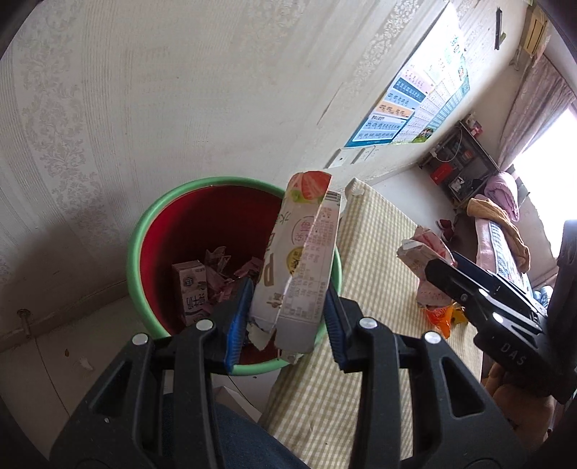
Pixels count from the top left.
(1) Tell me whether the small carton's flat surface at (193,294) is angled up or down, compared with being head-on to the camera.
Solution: down
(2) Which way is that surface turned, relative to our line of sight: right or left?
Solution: right
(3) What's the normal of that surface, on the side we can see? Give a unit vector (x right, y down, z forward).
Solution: x=0.72, y=0.15, z=-0.67
